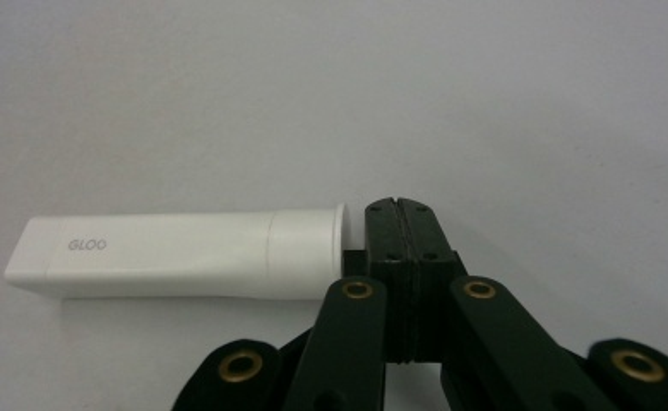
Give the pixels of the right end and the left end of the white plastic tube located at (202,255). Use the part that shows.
(344,250) and (6,263)
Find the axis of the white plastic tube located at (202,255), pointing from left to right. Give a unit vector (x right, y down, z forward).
(0.99, -0.04, -0.12)
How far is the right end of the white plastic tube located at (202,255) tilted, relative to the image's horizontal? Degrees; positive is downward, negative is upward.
-2
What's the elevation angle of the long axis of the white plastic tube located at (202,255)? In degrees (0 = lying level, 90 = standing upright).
1 deg.
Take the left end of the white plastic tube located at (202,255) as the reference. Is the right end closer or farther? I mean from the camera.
Closer.
